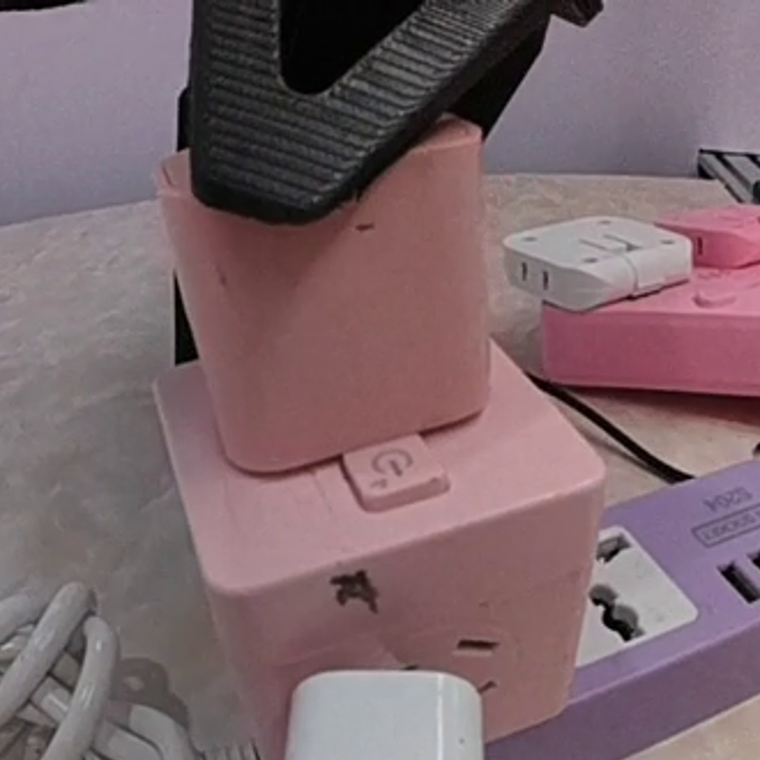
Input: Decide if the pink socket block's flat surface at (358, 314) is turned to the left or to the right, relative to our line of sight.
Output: Right.
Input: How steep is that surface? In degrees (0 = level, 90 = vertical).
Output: 89 degrees.
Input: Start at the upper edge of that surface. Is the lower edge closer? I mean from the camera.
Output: No.
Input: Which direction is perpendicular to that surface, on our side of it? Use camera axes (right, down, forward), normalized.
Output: (0.25, 0.43, -0.87)
